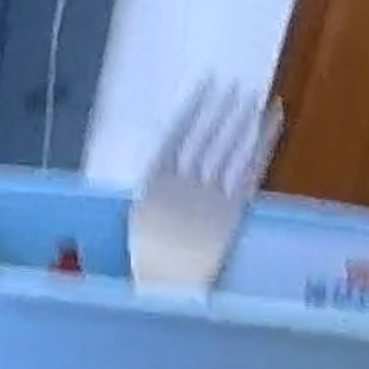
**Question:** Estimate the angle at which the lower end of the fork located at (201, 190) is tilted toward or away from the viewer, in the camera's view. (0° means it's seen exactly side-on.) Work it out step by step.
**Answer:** Ends: lower (152, 290); upper (251, 91)
Axis, upper to lower (right, down, forward): (-0.43, 0.90, -0.03)
Result: 2° toward the viewer

